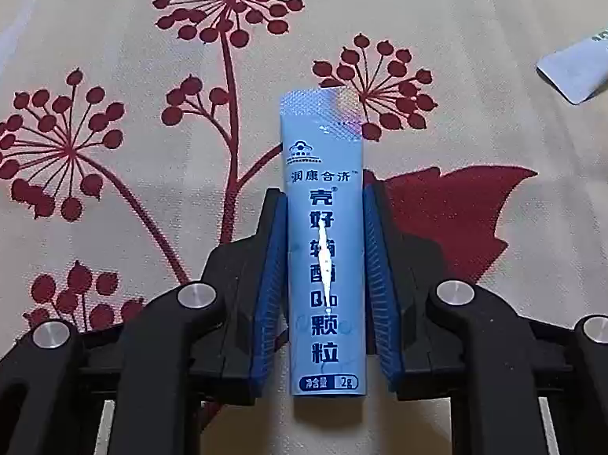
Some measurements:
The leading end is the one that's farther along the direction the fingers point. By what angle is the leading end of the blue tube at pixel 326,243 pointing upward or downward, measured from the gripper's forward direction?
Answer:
36° up
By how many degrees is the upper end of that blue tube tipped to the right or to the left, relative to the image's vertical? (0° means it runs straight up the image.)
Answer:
2° left
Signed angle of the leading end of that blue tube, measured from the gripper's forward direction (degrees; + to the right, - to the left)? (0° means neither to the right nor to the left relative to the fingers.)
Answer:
-2
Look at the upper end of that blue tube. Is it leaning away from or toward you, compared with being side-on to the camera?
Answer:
away
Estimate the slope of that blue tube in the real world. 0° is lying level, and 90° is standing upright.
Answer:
1°
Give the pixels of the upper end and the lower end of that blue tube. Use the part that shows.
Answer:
320,88 and 332,396
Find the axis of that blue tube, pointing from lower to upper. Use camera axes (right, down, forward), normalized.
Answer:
(-0.01, -0.93, 0.37)
